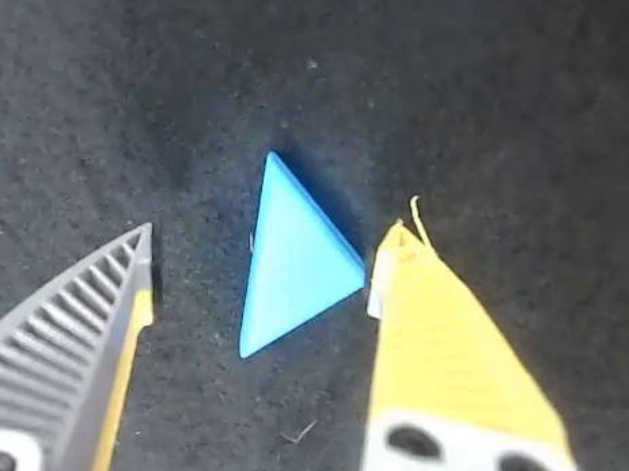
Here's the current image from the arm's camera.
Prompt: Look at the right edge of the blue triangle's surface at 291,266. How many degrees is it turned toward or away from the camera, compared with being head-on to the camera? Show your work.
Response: Normal (right, down, forward): [0.16, 0.51, -0.85]
Result: Away by 9 degrees

